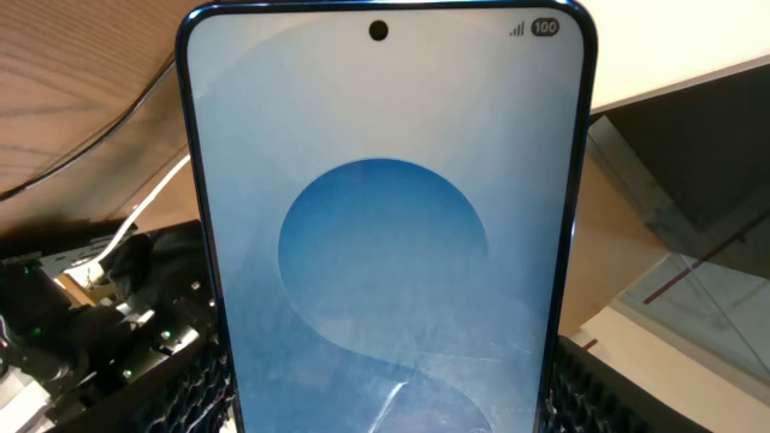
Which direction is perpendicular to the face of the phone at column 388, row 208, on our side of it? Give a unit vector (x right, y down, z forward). (-0.04, 0.29, -0.96)
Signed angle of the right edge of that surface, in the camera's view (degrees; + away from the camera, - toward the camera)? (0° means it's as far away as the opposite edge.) -2
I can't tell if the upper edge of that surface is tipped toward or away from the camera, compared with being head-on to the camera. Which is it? toward
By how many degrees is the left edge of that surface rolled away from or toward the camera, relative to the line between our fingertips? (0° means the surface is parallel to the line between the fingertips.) 2° away
